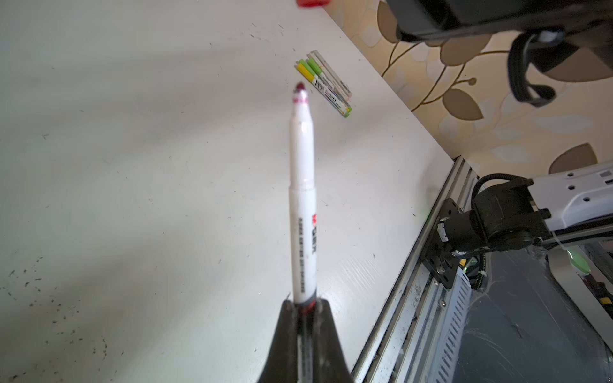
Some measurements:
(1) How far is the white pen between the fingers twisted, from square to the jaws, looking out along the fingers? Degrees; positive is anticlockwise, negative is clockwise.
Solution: 1
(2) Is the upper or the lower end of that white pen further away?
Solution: Lower
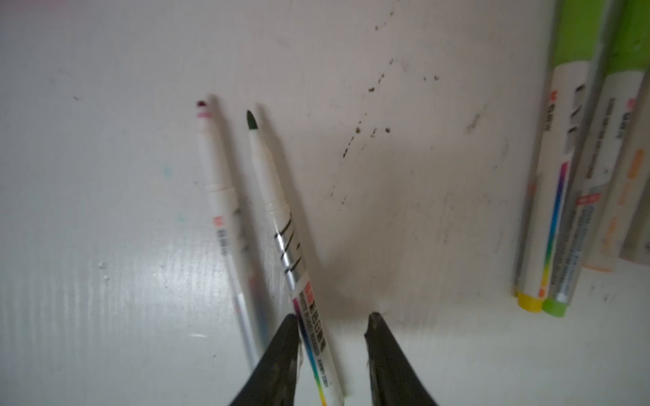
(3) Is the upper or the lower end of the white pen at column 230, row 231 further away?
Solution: Lower
